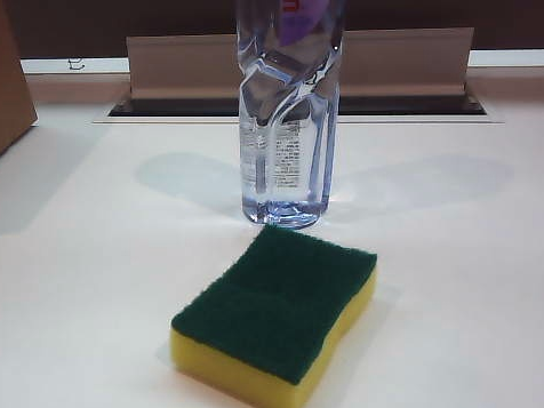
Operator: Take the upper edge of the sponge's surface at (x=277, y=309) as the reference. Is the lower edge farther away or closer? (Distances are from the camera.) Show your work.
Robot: Normal (right, down, forward): (0.01, -0.84, -0.54)
Result: closer
